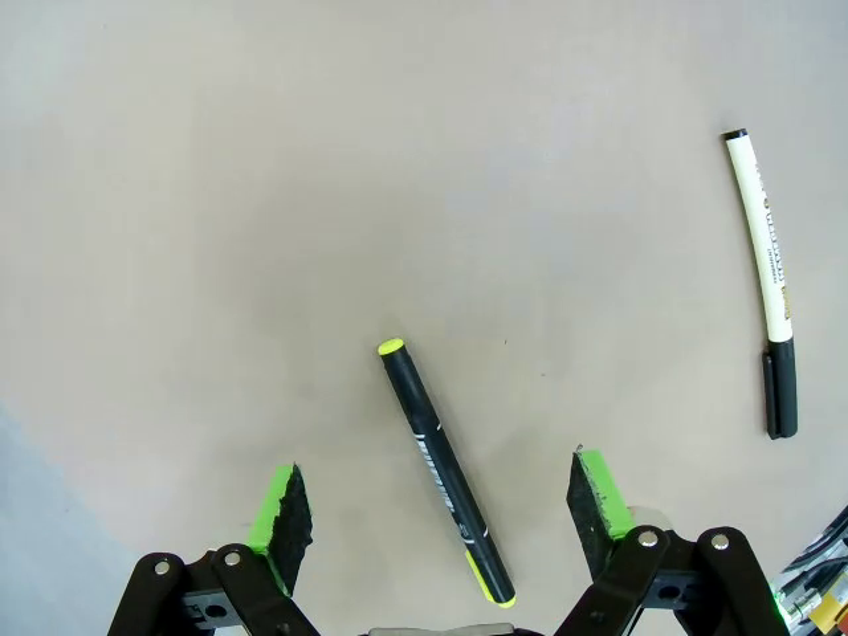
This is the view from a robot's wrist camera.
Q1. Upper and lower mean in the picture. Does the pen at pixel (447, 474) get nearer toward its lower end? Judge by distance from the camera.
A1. No

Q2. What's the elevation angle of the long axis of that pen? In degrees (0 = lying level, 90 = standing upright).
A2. 0°

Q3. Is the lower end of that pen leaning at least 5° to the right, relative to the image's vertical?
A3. Yes

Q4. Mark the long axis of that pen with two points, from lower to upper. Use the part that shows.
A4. (508, 607) and (389, 339)

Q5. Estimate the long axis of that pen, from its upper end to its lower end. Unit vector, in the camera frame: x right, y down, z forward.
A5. (0.37, 0.91, 0.21)

